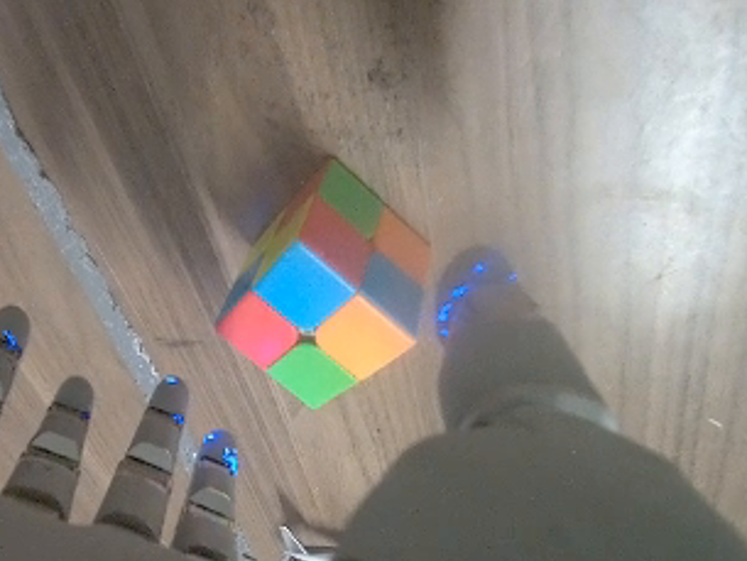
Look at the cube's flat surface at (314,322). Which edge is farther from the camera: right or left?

The left edge.

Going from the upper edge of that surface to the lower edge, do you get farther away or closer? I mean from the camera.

Farther away.

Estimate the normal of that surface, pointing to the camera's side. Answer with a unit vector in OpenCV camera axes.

[-0.12, 0.57, -0.81]

